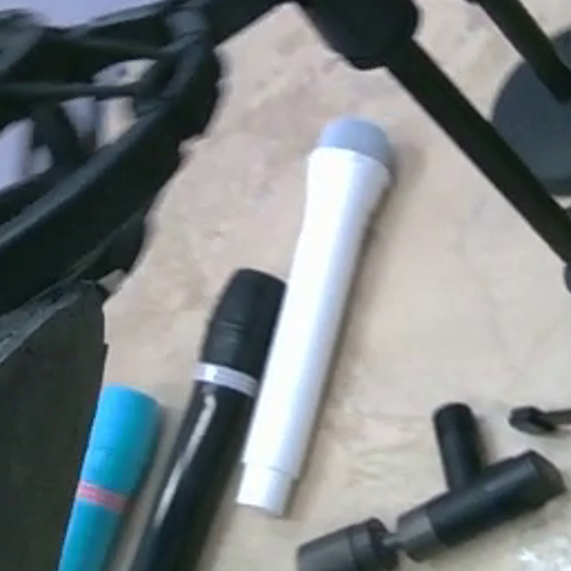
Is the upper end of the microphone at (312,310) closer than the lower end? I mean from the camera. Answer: Nope
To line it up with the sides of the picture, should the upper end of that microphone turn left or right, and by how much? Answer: Turn it 15 degrees left
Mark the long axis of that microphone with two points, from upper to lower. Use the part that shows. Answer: (363,120) and (258,511)
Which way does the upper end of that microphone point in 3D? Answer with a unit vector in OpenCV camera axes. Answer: x=0.26, y=-0.92, z=0.29
